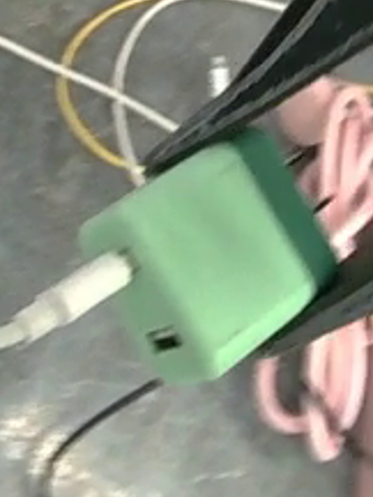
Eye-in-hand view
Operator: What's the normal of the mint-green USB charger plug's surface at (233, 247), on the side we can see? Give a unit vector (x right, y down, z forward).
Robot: (0.48, -0.20, -0.85)
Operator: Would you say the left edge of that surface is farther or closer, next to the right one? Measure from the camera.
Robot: closer
